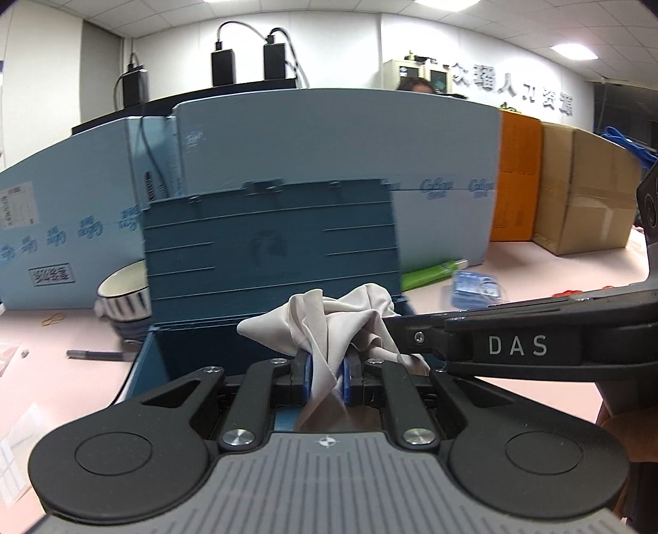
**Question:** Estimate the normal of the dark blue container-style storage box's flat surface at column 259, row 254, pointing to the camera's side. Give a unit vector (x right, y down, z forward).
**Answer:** [0.15, -0.01, -0.99]

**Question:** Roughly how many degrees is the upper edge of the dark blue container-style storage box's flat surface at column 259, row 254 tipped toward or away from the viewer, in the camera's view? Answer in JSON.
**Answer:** {"direction": "away", "degrees": 3}

